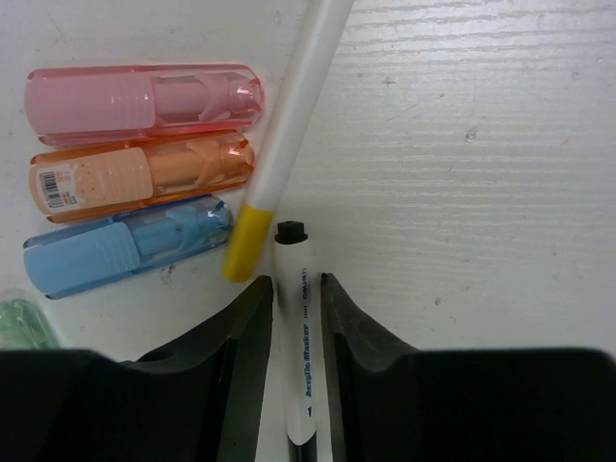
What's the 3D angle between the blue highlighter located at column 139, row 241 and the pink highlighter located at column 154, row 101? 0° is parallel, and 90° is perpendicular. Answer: 13°
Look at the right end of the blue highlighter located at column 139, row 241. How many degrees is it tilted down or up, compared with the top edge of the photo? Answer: 17° up
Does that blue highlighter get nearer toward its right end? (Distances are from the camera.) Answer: yes
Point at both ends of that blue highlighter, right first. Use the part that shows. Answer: column 231, row 213 and column 28, row 275
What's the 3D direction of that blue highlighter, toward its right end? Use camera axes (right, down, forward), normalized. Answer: x=0.96, y=-0.28, z=-0.09
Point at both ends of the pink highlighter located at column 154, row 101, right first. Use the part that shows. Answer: column 262, row 93 and column 25, row 111
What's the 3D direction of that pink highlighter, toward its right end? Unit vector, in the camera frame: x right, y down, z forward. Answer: x=1.00, y=-0.06, z=-0.05
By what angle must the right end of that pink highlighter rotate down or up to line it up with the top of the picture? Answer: turn it 5° down
